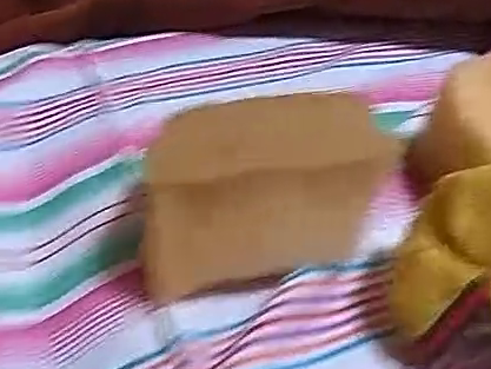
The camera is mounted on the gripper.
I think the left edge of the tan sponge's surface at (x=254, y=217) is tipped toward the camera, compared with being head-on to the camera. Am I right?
yes
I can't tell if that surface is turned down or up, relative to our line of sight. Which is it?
down
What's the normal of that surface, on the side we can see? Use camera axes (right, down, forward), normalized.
x=0.16, y=0.40, z=-0.90
